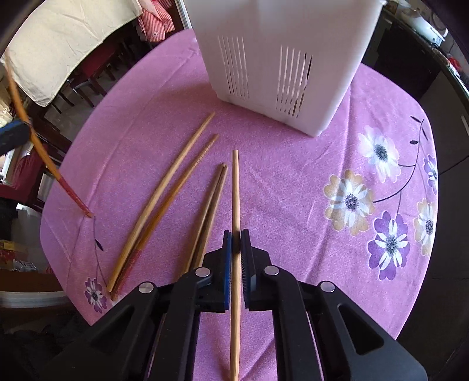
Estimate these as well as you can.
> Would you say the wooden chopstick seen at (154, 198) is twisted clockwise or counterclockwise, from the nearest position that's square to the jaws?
Clockwise.
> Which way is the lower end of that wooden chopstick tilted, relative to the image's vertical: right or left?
Left.
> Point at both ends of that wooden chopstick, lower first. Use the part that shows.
(108, 291) and (214, 112)
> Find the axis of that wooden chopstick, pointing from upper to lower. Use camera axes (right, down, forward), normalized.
(-0.49, 0.84, -0.21)
